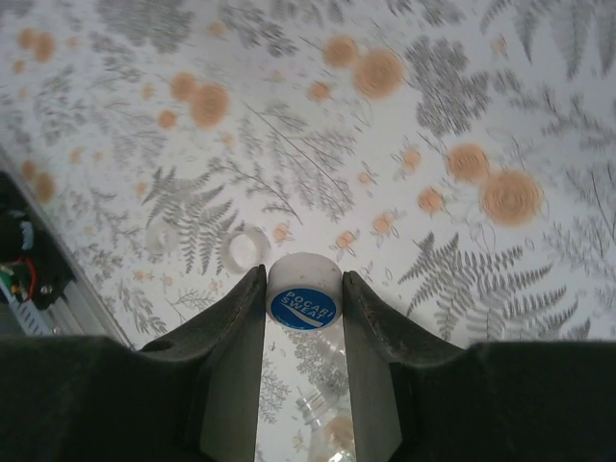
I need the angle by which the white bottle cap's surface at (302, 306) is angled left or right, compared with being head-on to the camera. left by 2 degrees
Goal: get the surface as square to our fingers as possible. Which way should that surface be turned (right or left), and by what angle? turn it right by 1 degree
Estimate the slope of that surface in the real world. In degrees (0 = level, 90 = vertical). 42 degrees
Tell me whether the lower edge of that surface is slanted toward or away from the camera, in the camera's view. away
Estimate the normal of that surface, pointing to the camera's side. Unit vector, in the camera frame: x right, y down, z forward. (-0.02, 0.59, -0.81)
